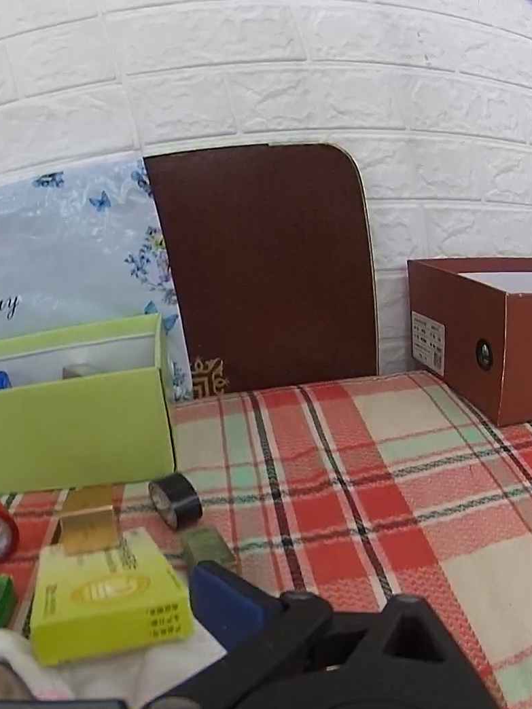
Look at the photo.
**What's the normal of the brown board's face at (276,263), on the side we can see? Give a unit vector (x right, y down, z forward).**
[0.20, 0.26, -0.95]

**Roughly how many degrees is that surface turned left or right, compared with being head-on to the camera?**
13° right

